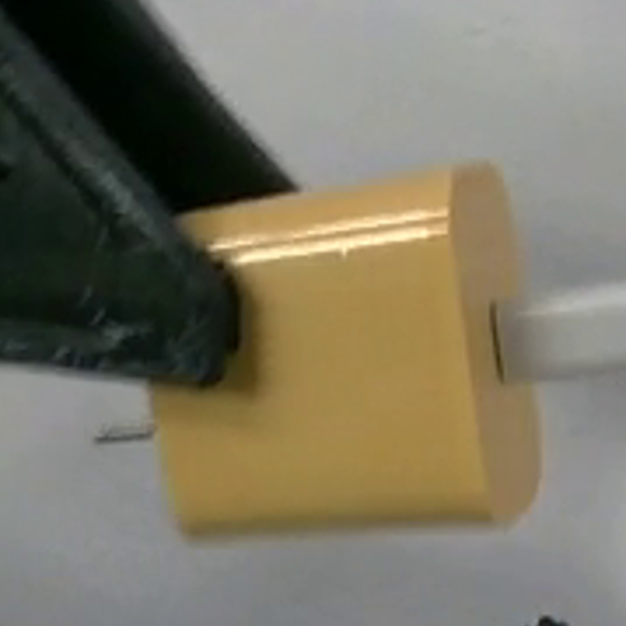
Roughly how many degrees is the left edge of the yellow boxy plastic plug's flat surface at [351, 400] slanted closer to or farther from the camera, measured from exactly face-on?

19° farther.

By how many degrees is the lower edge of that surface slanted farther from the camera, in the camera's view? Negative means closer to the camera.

10

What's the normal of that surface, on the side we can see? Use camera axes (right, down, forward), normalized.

(-0.35, 0.10, -0.93)

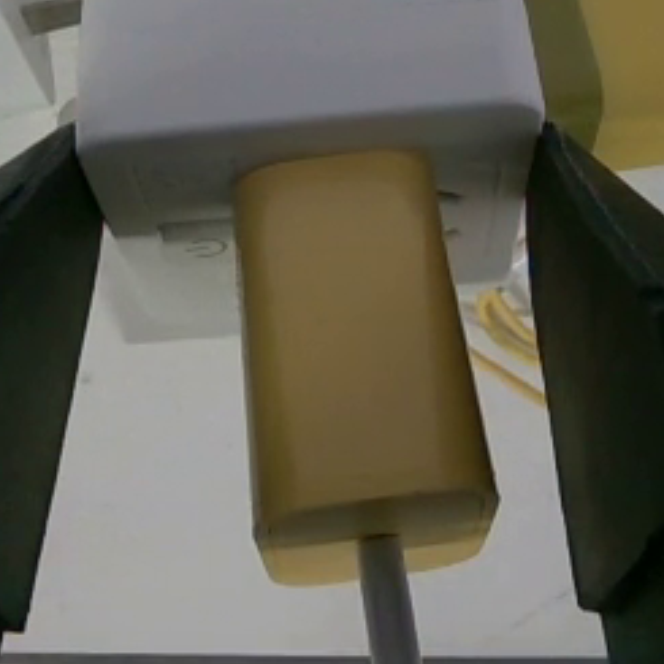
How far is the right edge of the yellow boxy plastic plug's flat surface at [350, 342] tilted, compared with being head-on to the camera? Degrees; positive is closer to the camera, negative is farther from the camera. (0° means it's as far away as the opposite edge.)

3

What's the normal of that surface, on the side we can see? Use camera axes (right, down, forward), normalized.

(-0.07, -0.26, -0.96)

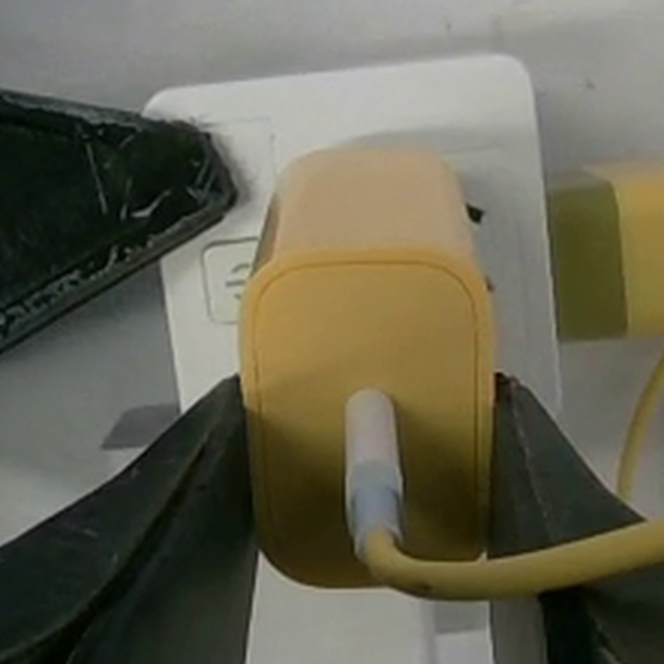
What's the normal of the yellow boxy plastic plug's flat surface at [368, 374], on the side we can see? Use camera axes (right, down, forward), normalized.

(0.01, 0.37, -0.93)

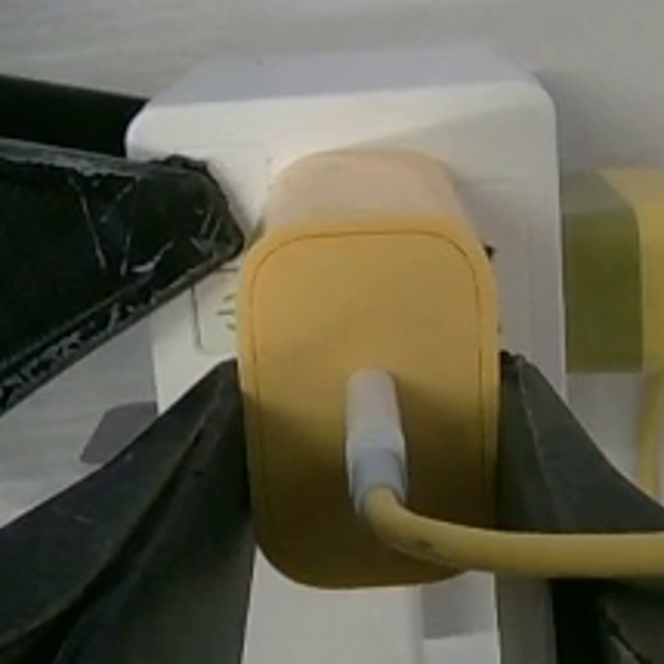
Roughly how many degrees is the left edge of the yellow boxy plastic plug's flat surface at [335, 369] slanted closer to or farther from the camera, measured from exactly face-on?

0°.

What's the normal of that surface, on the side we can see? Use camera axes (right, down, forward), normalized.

(-0.01, 0.21, -0.98)

